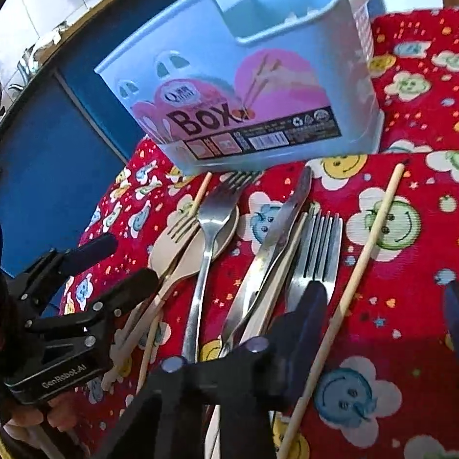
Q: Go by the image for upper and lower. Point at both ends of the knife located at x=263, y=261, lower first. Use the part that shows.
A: x=220, y=355 and x=314, y=169
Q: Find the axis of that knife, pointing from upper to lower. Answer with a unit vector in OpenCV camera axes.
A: (-0.51, 0.85, -0.13)
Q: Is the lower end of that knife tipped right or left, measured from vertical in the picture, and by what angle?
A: left by 27 degrees
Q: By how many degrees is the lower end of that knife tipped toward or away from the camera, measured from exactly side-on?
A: toward by 6 degrees
